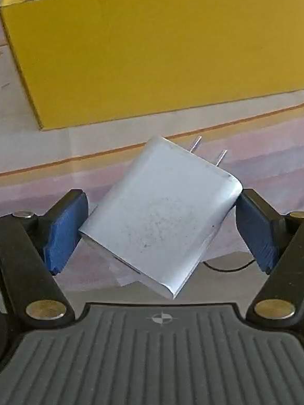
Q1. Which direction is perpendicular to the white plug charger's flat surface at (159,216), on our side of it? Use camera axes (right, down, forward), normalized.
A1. (0.00, -0.33, -0.95)

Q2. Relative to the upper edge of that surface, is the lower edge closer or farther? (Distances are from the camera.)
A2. closer

